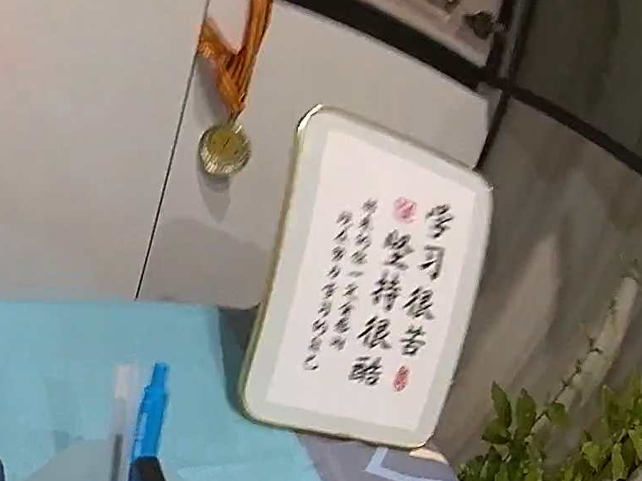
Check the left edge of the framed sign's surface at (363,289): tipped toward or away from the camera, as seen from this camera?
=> Toward
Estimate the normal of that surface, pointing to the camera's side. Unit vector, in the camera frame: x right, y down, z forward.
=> x=0.40, y=0.03, z=-0.92
